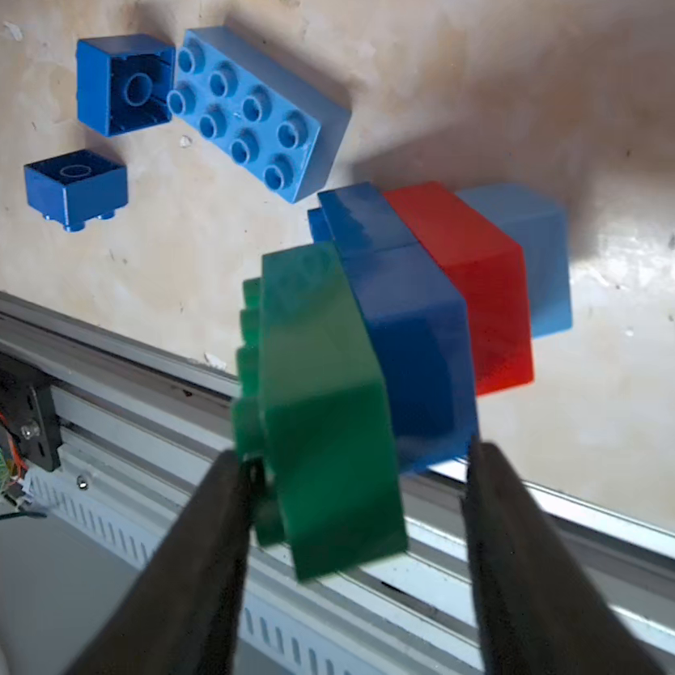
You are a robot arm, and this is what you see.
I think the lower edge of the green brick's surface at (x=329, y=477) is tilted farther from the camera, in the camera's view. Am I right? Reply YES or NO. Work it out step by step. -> Normal (right, down, forward): x=0.13, y=0.32, z=-0.94
Result: YES
